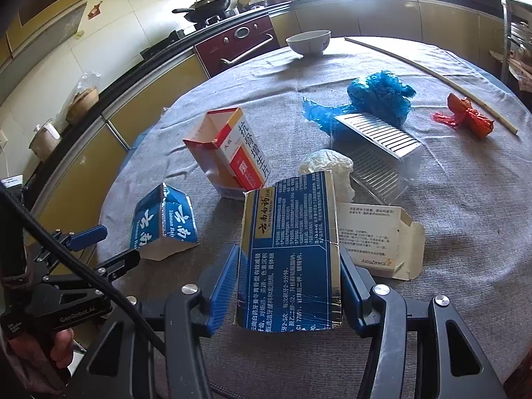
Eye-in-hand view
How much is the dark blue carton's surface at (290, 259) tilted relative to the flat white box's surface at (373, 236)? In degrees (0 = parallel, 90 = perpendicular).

5 degrees.

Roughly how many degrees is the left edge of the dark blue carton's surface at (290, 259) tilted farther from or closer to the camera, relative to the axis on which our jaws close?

18 degrees farther from the camera.

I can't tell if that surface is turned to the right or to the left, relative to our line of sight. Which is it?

To the left.

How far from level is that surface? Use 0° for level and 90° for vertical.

6 degrees.

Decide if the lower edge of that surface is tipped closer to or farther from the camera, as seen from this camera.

Closer to the camera.

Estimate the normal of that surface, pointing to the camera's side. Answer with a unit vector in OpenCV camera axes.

(-0.37, -0.50, -0.78)

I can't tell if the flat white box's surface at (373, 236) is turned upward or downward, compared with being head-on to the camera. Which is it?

Upward.

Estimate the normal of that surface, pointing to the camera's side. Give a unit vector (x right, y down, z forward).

(-0.43, -0.46, -0.78)

